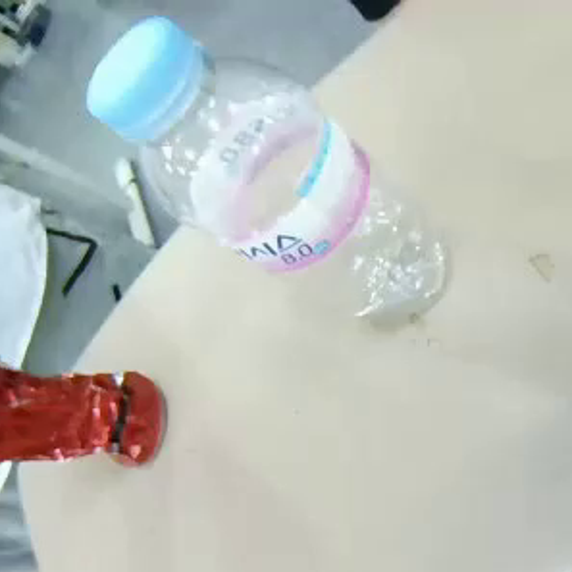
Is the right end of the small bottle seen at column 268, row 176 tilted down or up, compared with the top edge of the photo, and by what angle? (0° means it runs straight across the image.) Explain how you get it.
Ends: right column 431, row 303; left column 106, row 53
Result: Down by 38 deg.
